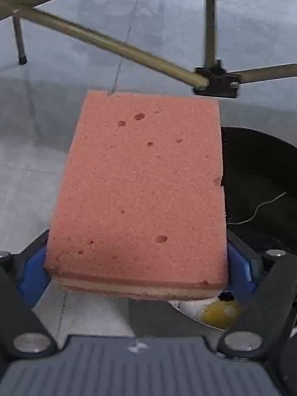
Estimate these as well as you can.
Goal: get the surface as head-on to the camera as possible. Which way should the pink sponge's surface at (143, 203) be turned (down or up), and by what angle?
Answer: turn it down by 34°
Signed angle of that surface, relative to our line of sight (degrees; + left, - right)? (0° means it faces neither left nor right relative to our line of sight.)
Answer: -2
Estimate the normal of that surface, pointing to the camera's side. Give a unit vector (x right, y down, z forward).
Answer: [0.03, -0.57, -0.82]
